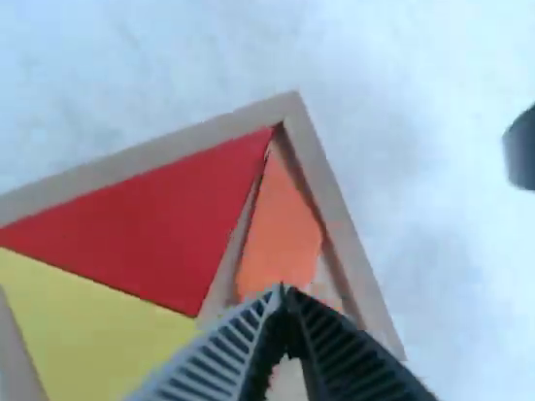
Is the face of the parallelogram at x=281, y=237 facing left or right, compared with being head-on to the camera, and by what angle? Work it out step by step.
Normal (right, down, forward): [0.12, -0.10, -0.99]
Result: 9 degrees right.
